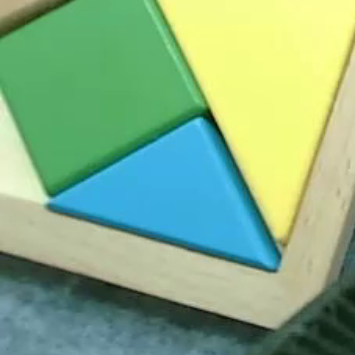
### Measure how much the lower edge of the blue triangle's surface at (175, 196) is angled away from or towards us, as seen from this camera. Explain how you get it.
Normal (right, down, forward): (-0.43, -0.08, -0.90)
Result: towards us by 4°

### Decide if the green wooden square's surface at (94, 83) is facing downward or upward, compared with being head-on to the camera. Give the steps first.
Normal (right, down, forward): (-0.43, -0.11, -0.90)
Result: upward

